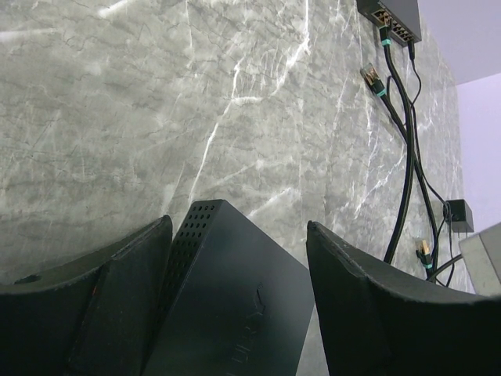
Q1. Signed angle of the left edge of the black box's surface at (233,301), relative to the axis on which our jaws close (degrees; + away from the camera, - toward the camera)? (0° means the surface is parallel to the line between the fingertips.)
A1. -46

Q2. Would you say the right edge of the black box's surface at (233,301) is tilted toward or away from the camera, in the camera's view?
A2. away

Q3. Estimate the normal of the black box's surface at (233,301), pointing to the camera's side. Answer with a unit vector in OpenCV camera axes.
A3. [0.71, -0.07, -0.70]

